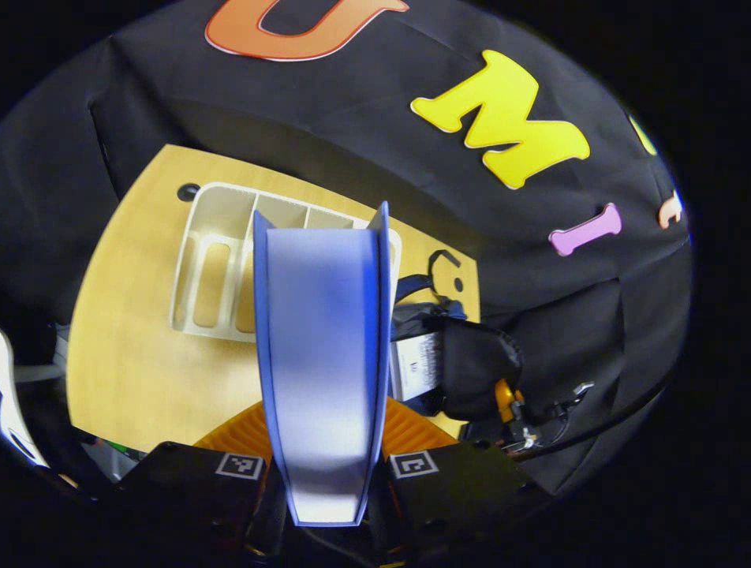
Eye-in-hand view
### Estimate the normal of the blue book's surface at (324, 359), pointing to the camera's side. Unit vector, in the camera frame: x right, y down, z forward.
(0.24, -0.03, -0.97)

